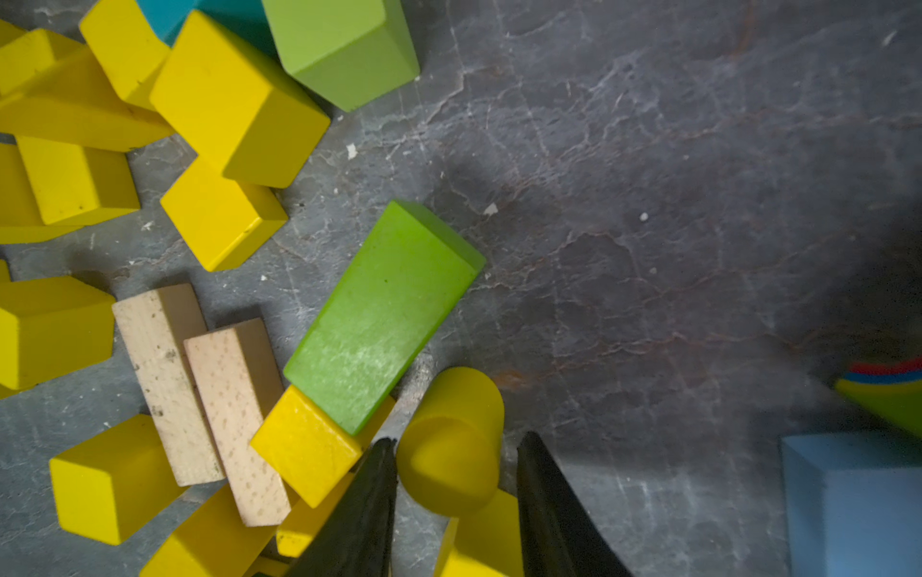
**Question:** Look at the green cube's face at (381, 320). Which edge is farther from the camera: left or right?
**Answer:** The left edge.

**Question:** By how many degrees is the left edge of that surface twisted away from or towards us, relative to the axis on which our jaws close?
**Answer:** Away from us by 9 deg.

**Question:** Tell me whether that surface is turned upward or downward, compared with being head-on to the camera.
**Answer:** Downward.

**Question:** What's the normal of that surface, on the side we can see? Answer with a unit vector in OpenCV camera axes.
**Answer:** (-0.15, 0.19, -0.97)

